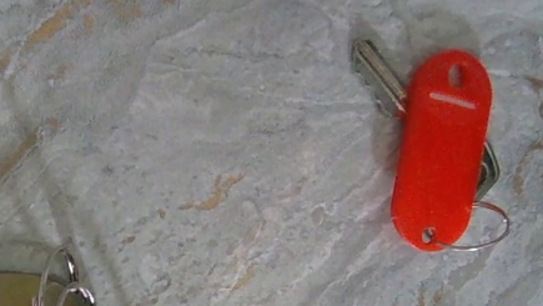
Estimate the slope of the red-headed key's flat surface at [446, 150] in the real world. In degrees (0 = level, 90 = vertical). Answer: 6°.
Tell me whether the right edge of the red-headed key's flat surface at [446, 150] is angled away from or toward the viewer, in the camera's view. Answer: Away.
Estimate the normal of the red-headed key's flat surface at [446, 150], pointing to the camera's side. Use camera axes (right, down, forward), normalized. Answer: (0.40, -0.08, -0.91)
